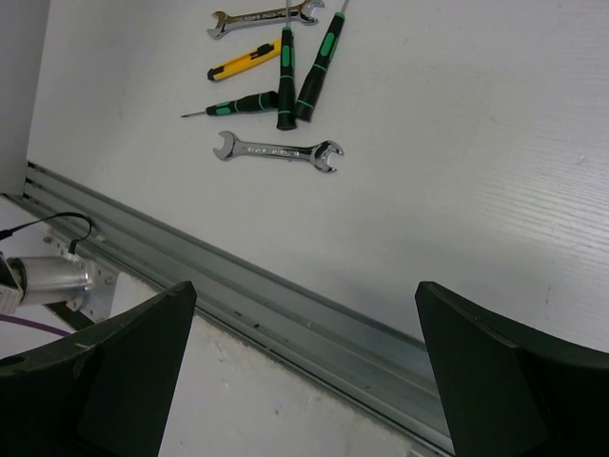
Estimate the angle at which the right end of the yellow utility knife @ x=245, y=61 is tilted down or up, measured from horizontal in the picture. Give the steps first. Ends: right x=283, y=44; left x=208, y=78
Result: up by 24°
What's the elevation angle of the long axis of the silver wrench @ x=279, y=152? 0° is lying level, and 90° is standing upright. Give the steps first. Ends: right x=343, y=159; left x=213, y=145
Axis, left to right (right, down, forward): (0.82, 0.19, -0.53)
Up: (-0.53, -0.01, -0.85)
Result: 1°
